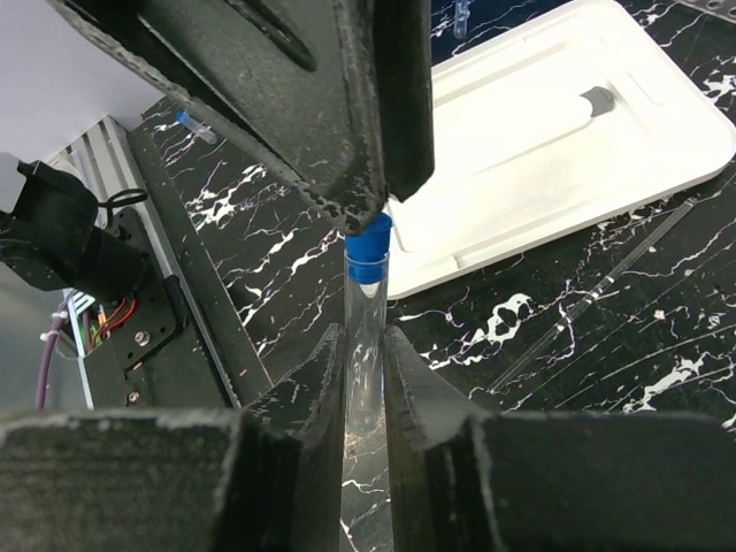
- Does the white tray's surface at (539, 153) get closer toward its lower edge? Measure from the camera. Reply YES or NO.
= YES
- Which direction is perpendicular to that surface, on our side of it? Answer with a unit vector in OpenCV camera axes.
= x=-0.35, y=-0.42, z=-0.84
